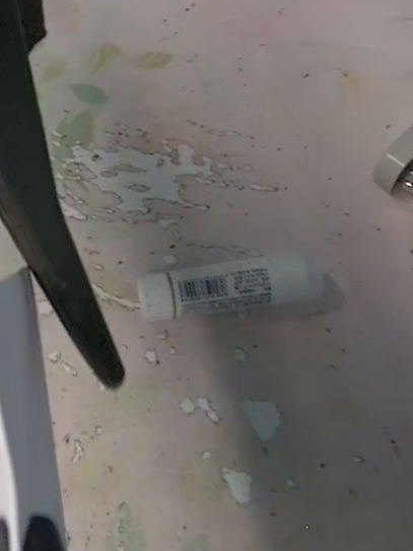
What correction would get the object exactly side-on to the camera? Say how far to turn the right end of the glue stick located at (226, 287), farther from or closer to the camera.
turn it 13° closer to the camera

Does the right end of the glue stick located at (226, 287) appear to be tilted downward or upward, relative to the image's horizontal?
up

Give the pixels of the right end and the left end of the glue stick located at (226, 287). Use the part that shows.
(320, 273) and (139, 299)

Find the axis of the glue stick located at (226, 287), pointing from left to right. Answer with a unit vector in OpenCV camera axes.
x=0.97, y=-0.16, z=0.21

